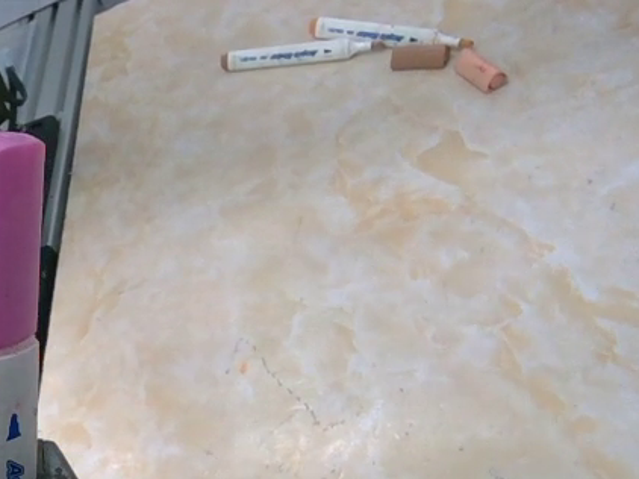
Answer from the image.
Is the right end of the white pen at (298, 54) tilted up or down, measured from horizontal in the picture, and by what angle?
up by 6 degrees

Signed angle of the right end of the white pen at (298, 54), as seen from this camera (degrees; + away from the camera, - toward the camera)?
-20

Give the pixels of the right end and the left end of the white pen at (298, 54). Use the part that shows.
(382, 45) and (221, 62)

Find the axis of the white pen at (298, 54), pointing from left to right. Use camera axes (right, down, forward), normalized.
x=0.95, y=0.10, z=-0.30

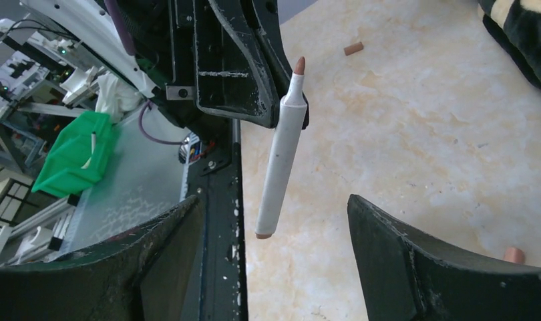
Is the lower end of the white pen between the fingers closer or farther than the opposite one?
farther

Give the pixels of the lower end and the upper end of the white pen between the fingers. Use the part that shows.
(264, 239) and (303, 57)

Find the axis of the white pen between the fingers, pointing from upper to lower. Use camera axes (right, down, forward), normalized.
x=-0.17, y=0.85, z=0.50

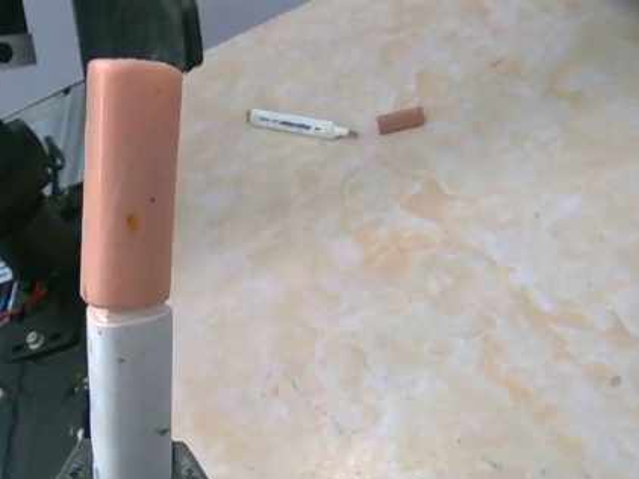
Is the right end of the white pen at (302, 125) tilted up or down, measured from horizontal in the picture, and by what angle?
down by 10 degrees

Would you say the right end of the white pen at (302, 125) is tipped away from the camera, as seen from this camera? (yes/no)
no

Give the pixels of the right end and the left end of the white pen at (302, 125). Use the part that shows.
(358, 135) and (247, 116)

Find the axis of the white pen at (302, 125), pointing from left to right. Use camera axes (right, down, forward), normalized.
x=0.76, y=0.26, z=-0.59

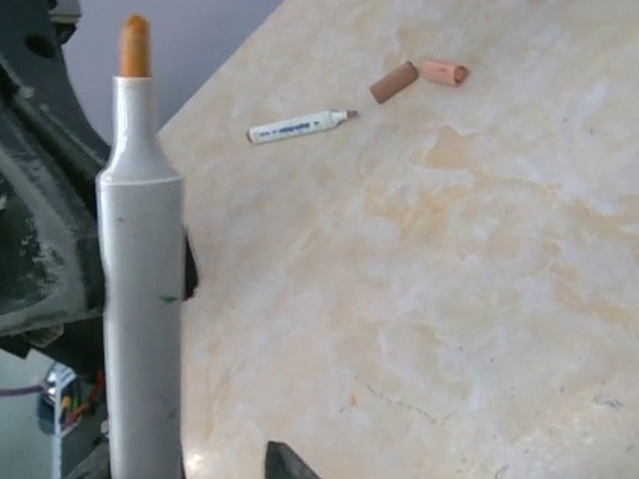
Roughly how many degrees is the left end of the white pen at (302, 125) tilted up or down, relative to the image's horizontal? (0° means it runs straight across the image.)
down by 13 degrees

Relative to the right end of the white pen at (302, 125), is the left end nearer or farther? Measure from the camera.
farther

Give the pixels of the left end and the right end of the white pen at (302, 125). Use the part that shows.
(247, 138) and (358, 113)

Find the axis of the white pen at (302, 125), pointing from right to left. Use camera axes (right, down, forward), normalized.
x=-0.76, y=0.03, z=0.65

